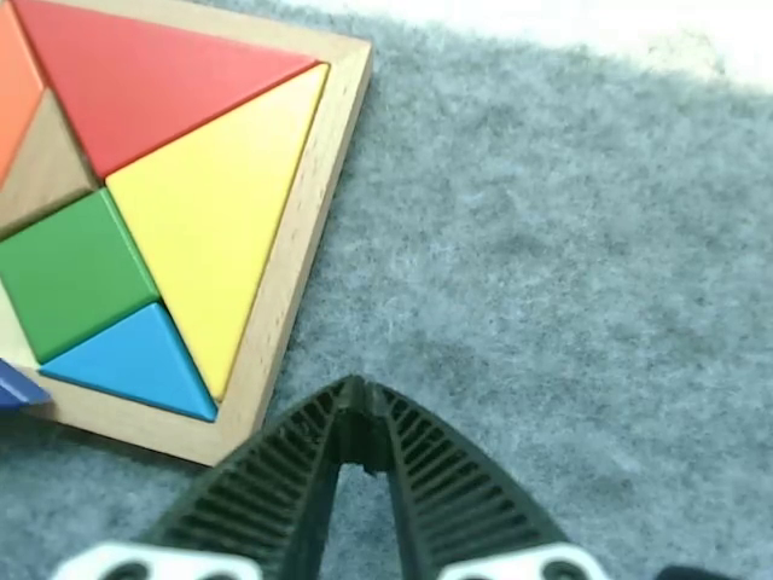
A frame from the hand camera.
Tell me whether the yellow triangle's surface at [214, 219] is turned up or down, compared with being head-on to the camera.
up
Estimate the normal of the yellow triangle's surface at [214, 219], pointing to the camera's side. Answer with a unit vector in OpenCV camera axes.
[-0.01, -0.21, -0.98]
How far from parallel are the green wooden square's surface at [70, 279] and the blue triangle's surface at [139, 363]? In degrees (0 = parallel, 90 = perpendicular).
2 deg
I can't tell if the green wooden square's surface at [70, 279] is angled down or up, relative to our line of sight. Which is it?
up
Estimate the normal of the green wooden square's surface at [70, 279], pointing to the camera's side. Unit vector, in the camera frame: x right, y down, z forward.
[-0.03, -0.21, -0.98]
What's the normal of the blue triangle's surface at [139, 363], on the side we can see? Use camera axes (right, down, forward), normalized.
[-0.02, -0.18, -0.98]
